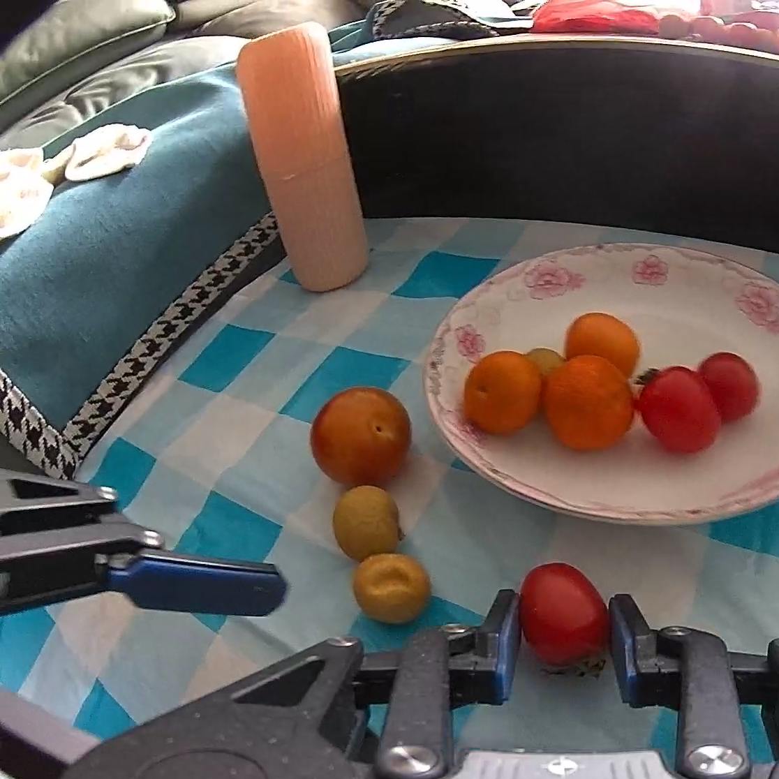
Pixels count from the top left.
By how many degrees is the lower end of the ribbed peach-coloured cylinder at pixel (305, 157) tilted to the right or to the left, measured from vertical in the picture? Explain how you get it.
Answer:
Ends: lower (335, 288); upper (285, 28)
Result: To the right by 11 degrees
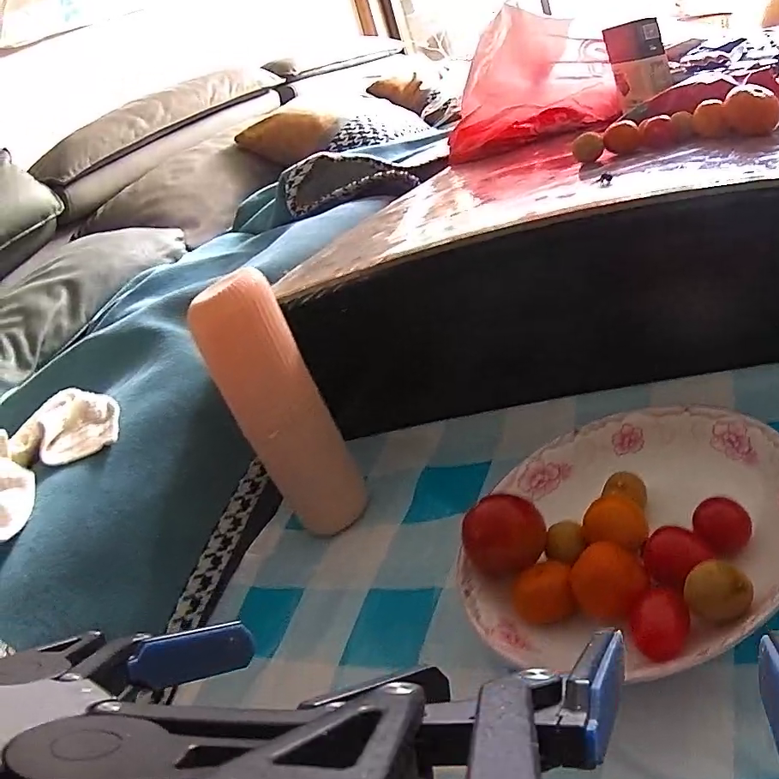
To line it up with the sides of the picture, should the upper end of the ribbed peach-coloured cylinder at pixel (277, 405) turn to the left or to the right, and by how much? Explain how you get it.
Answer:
Ends: upper (221, 278); lower (344, 528)
Result: Turn it to the right by 26 degrees
